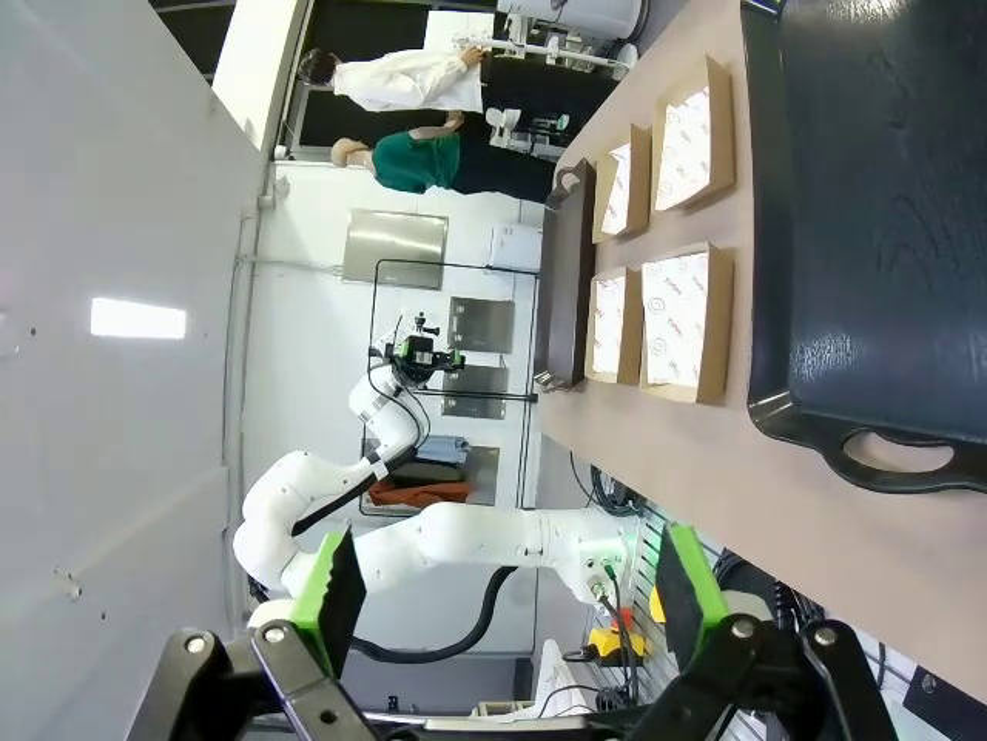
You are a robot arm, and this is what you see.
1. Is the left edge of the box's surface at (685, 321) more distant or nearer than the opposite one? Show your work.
Normal (right, down, forward): [-0.98, 0.01, -0.20]
Result: more distant
